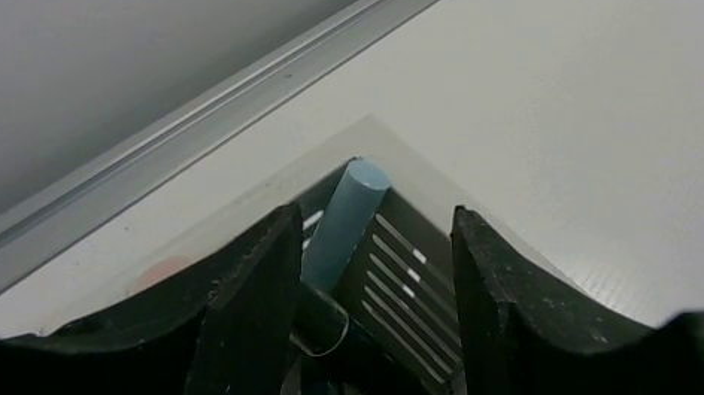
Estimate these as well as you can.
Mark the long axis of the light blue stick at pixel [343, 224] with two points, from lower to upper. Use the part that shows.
[312, 286] and [373, 164]
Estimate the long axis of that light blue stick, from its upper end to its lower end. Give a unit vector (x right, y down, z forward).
[-0.37, 0.76, 0.53]
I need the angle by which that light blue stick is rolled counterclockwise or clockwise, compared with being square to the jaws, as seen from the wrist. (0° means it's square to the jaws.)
27 degrees clockwise.
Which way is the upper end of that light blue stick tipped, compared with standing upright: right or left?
Right.
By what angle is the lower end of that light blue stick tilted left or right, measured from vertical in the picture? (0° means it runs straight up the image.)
27 degrees left.
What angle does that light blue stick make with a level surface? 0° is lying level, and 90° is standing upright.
62 degrees.
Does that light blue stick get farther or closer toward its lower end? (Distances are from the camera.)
Farther.
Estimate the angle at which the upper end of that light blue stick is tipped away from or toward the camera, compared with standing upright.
22 degrees away.
